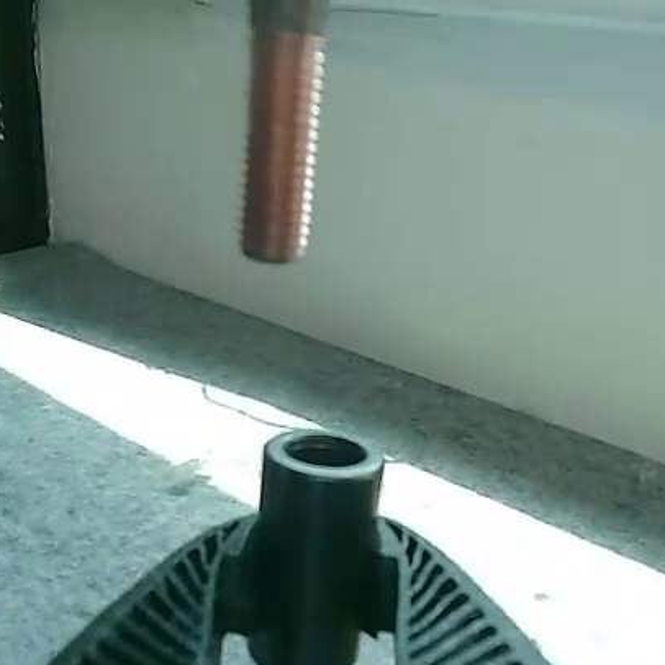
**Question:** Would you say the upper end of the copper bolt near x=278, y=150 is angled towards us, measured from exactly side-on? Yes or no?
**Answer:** yes

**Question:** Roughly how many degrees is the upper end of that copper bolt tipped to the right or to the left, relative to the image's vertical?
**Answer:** right by 4°

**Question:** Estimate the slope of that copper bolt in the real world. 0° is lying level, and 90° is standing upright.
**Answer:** 88°

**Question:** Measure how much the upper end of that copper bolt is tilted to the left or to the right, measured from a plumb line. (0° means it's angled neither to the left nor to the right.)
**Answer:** right by 2°

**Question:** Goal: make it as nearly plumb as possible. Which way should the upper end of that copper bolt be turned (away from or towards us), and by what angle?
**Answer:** 0°

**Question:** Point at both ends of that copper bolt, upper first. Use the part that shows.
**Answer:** x=288, y=29 and x=270, y=261

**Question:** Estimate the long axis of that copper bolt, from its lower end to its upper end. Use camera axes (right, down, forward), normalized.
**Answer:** x=0.11, y=-0.93, z=-0.36

